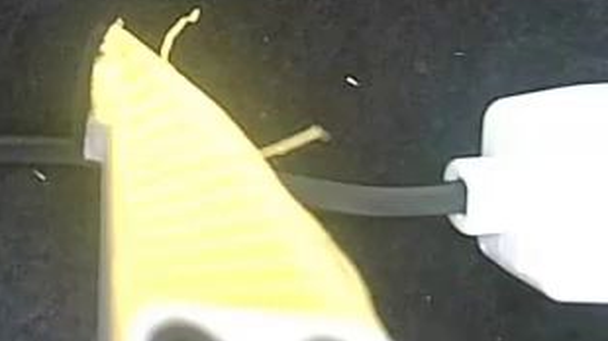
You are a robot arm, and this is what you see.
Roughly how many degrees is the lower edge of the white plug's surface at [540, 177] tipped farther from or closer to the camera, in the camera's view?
5 deg closer
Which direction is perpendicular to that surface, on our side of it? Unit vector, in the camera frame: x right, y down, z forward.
(-0.27, -0.08, -0.96)
